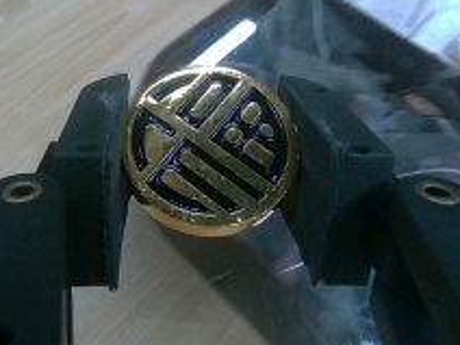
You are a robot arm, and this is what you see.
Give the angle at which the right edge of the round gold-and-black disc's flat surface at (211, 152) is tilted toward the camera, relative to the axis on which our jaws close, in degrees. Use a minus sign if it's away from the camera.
4
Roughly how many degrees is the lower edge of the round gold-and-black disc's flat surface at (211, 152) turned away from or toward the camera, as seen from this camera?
Toward by 12 deg.
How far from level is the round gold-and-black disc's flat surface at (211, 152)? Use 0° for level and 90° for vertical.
16 deg.
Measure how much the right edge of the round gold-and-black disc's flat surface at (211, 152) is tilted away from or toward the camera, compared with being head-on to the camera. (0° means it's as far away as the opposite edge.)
Away by 3 deg.
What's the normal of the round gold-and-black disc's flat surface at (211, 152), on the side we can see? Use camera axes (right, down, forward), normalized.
[0.08, -0.17, -0.98]
